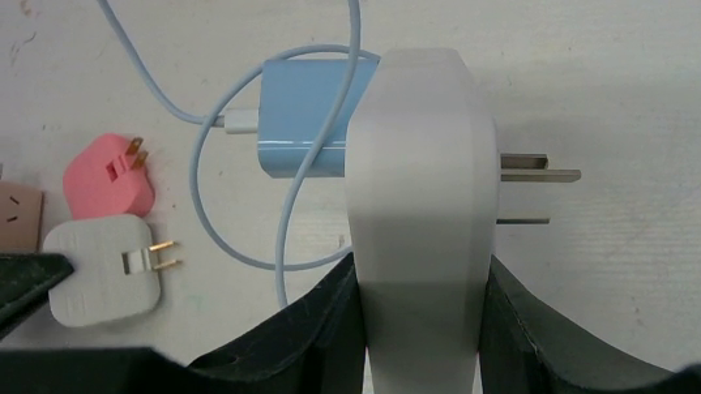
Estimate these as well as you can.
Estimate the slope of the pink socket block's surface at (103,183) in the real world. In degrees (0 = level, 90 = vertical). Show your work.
Normal (right, down, forward): (-0.47, -0.20, -0.86)
Up: (-0.47, -0.21, -0.86)
Result: 1 degree
